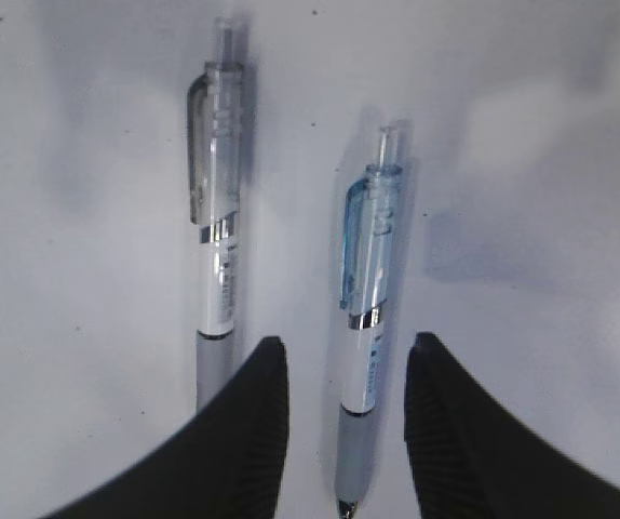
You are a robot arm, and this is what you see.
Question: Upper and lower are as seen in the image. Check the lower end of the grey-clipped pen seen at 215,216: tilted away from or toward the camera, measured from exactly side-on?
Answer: Away from the camera.

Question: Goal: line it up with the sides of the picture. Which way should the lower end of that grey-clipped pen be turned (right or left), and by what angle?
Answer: 0°.

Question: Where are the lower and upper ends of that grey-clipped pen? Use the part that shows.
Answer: 215,408 and 214,17

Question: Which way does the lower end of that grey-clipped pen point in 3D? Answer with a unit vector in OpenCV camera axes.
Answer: (-0.06, 0.92, 0.39)

